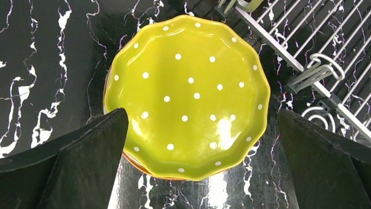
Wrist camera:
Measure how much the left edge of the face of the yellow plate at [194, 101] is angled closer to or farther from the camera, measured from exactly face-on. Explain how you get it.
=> Normal (right, down, forward): (0.06, -0.05, -1.00)
Result: 5° closer to the camera
